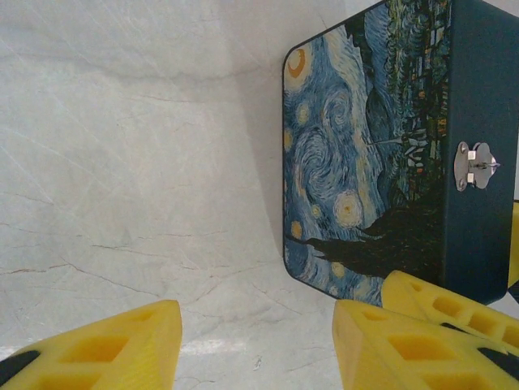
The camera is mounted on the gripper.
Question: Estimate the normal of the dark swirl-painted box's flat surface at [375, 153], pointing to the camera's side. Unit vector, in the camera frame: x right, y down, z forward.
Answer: (-0.86, 0.08, -0.51)

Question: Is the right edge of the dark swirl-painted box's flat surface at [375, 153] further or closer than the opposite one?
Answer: Closer.

